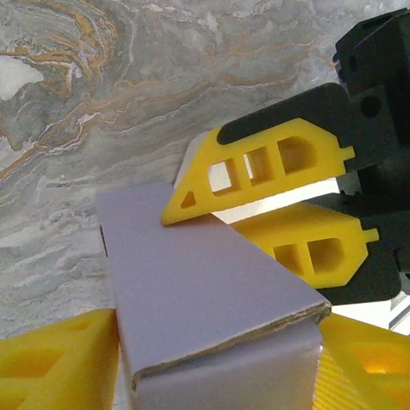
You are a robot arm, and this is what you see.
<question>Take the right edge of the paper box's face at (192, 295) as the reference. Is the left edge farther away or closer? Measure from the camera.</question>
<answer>Farther away.</answer>
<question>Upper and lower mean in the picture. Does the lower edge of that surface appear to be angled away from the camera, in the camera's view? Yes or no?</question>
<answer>No.</answer>
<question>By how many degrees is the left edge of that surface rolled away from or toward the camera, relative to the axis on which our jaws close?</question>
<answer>Away from the camera by 6°.</answer>
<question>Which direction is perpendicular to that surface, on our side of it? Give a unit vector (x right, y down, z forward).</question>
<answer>[-0.11, -0.95, -0.31]</answer>
